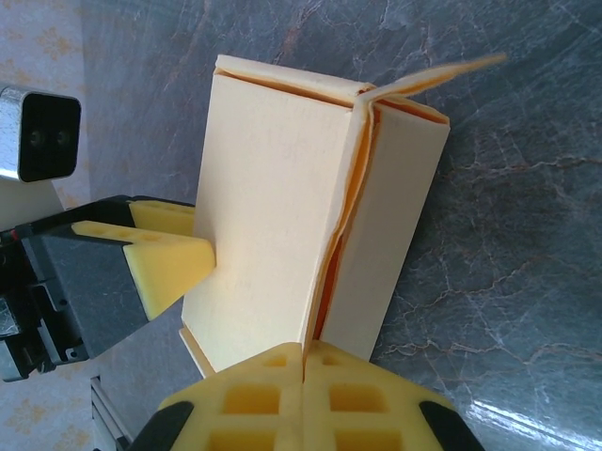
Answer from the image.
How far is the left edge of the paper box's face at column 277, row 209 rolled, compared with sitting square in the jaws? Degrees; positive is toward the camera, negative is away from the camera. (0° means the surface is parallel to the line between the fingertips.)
-51
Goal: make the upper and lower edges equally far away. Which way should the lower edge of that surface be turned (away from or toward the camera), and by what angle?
turn it toward the camera by 5°
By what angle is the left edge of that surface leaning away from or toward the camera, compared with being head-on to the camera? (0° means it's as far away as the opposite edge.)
away from the camera by 56°
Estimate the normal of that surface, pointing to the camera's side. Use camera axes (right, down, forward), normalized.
(-0.79, 0.07, -0.61)
